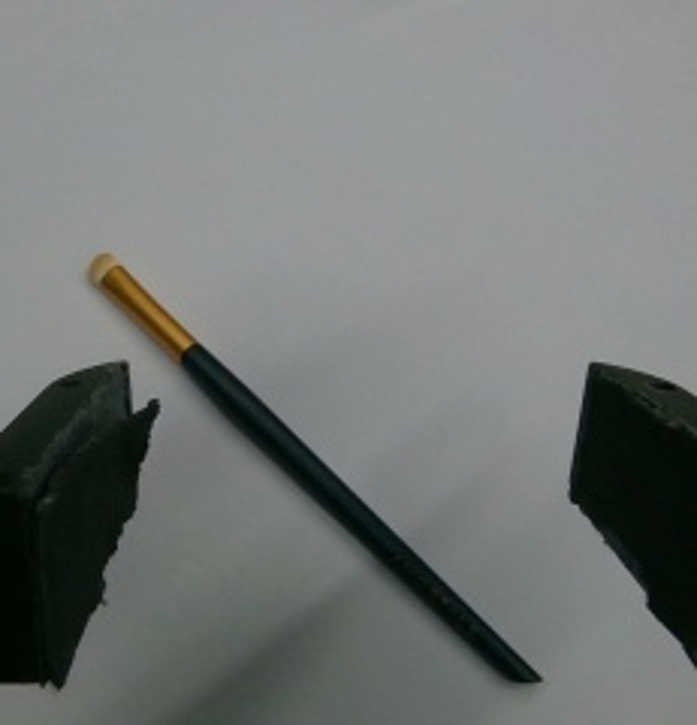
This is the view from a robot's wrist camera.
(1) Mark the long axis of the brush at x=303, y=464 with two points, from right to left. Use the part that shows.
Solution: x=533, y=686 and x=93, y=262
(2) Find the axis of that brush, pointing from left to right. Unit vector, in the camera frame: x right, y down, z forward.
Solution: (0.72, 0.62, -0.29)
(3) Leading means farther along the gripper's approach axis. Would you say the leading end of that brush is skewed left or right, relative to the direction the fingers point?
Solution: left
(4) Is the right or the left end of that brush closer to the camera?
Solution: the right end
